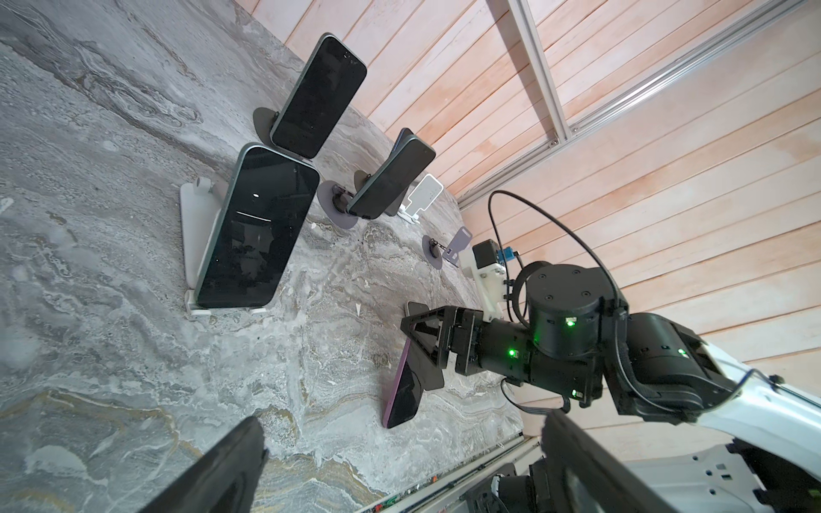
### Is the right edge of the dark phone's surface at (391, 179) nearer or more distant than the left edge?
More distant

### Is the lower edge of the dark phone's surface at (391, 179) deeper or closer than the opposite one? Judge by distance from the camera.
Deeper

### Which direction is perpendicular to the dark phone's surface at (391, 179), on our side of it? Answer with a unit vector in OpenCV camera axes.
[0.46, 0.82, -0.34]

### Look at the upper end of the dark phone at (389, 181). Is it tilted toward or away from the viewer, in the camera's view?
Toward the viewer

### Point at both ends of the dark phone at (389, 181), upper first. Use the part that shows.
(426, 140) and (354, 220)

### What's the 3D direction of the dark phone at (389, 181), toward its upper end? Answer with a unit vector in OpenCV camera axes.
[0.69, -0.57, -0.45]

